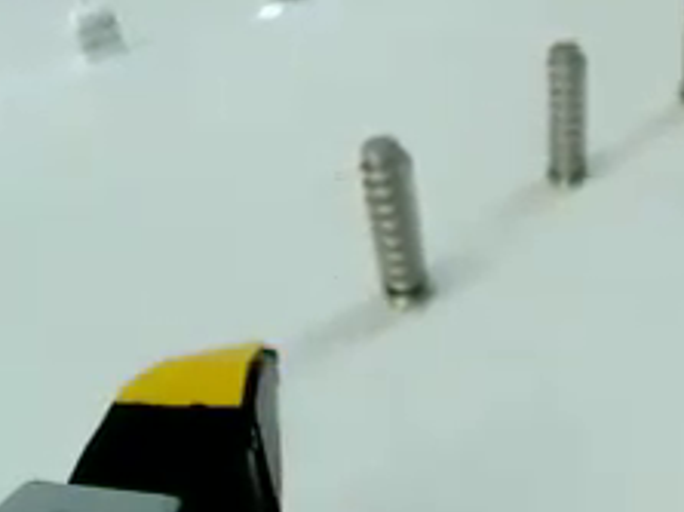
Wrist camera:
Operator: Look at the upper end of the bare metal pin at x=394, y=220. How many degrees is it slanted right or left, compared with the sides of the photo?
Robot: Left by 9 degrees.
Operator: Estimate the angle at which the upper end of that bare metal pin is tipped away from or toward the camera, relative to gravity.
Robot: 0 degrees.
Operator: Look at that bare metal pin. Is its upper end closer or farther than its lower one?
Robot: Closer.
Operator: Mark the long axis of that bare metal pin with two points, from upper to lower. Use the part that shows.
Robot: x=382, y=135 and x=408, y=305
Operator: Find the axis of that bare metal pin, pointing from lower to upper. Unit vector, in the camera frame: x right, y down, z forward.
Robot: (-0.16, -0.76, -0.63)
